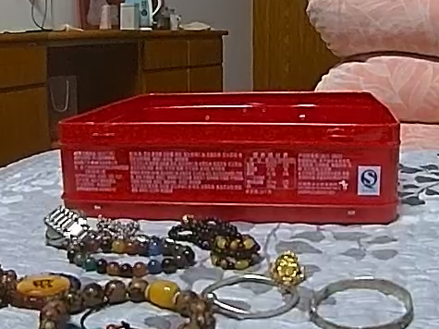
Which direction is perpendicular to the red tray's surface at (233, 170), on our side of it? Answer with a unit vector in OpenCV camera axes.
(-0.16, 0.20, -0.97)
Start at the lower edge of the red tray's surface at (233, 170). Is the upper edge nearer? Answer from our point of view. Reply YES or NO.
YES
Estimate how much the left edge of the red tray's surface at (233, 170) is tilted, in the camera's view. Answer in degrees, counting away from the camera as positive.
8
